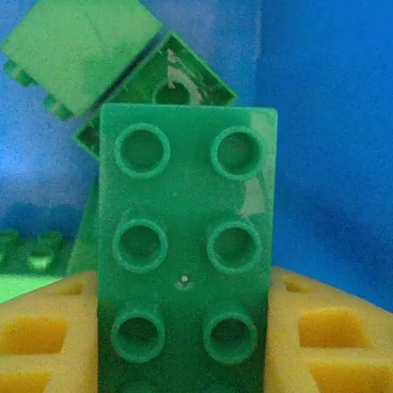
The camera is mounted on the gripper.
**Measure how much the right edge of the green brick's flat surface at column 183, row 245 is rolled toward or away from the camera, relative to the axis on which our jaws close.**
1° away

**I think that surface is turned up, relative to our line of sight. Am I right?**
nope

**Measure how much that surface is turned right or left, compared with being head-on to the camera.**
1° right

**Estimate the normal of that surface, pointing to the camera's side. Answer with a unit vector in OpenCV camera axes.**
[0.05, 0.15, -0.99]

